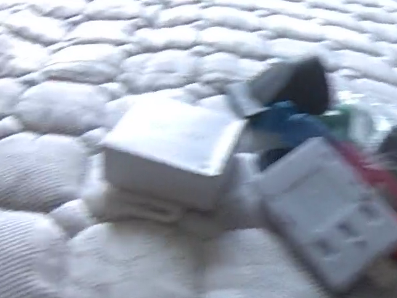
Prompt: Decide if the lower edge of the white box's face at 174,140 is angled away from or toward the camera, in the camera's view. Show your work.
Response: Normal (right, down, forward): [0.14, -0.83, -0.54]
Result: toward

